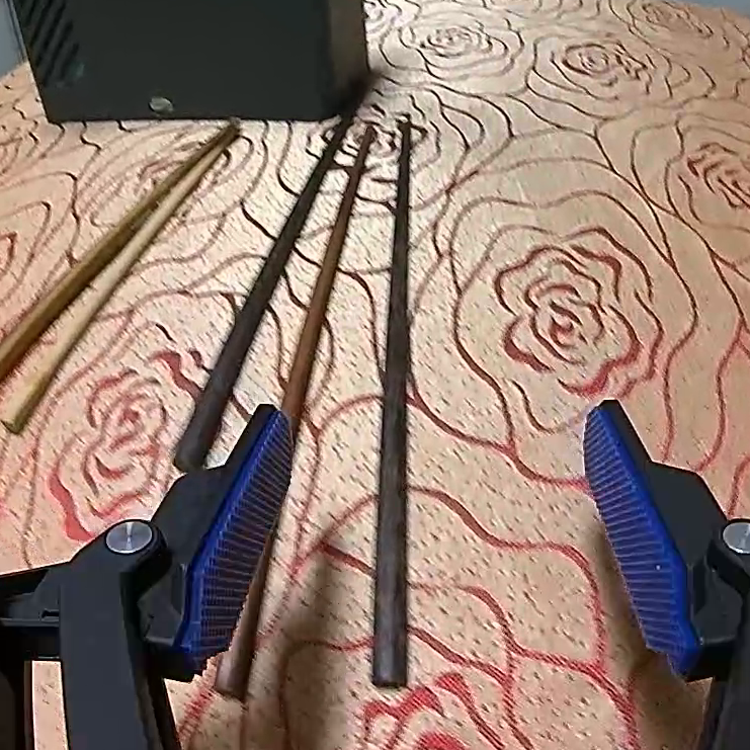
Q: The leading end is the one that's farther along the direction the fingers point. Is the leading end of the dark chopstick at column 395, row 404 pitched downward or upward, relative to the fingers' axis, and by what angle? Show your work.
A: Ends: upper column 406, row 117; lower column 389, row 687
Axis, lower to upper (right, down, forward): (0.05, -0.75, 0.66)
Fingers: (0.09, -0.42, 0.90)
Result: upward by 24°
